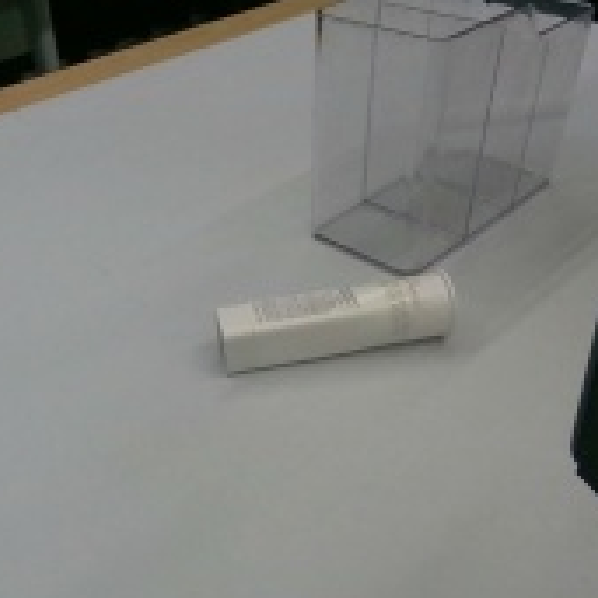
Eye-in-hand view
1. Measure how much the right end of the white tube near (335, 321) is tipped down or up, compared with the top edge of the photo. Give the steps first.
Ends: right (455, 302); left (221, 339)
Result: up by 9 degrees
